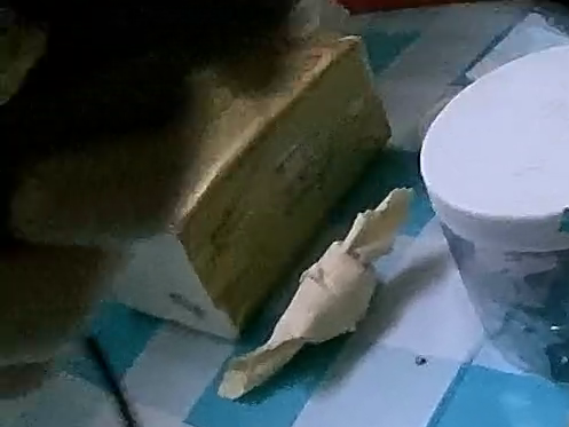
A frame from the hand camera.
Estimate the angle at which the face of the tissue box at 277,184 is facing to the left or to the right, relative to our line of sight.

42° right.

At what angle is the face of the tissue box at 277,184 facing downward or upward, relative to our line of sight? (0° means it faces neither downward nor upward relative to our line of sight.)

3° down.

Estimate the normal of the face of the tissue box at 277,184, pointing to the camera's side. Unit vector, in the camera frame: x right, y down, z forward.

x=0.68, y=0.05, z=-0.73

